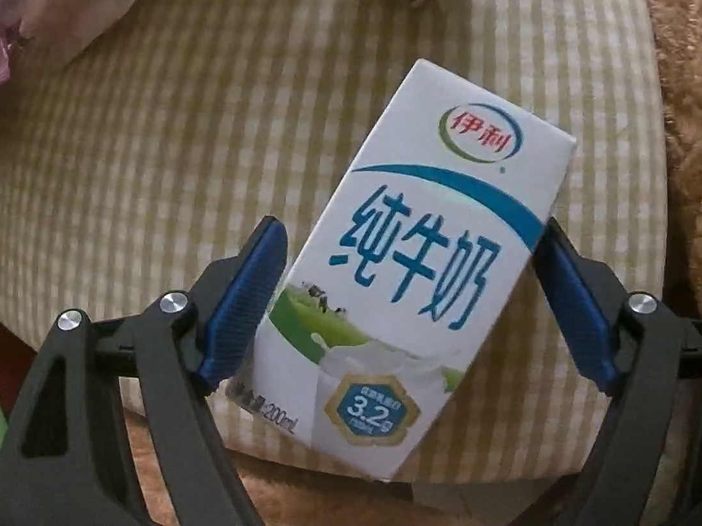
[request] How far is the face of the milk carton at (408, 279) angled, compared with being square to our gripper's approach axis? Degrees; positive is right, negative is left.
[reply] 1
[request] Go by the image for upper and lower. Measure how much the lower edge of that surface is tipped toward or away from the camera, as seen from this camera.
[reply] Away from the camera by 5 deg
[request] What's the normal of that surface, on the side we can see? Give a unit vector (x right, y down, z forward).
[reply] (-0.12, 0.04, -0.99)
